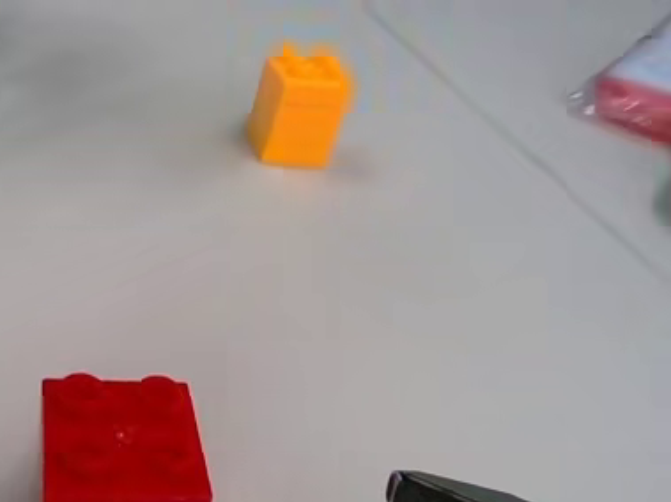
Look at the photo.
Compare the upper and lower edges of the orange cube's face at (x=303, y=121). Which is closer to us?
upper
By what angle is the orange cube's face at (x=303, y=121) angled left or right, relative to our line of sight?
21° right
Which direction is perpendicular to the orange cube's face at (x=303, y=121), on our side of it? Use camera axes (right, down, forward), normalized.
(0.34, 0.55, -0.76)
